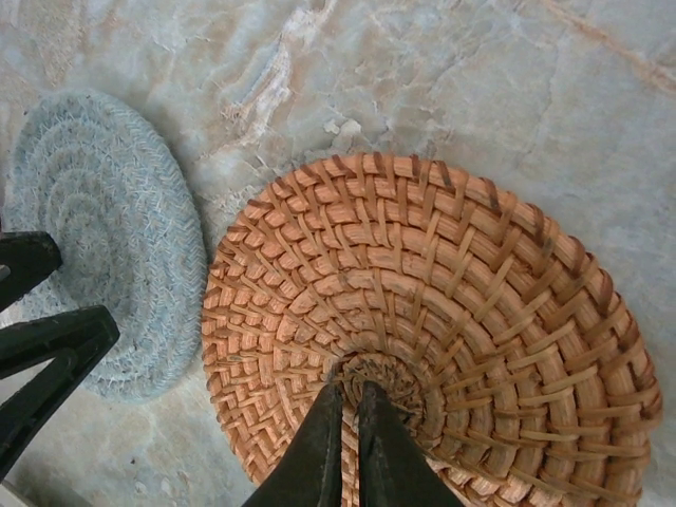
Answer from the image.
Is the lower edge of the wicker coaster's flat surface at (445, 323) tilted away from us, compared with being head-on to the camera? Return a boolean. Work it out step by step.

Normal (right, down, forward): [-0.49, 0.13, -0.86]
Result: True

